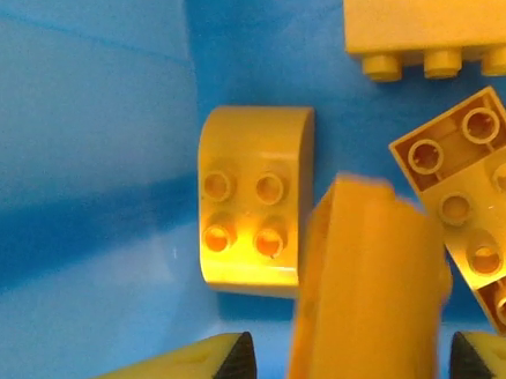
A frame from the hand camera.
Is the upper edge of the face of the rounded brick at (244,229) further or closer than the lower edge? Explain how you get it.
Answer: Normal (right, down, forward): (-0.38, 0.10, -0.92)
Result: Closer
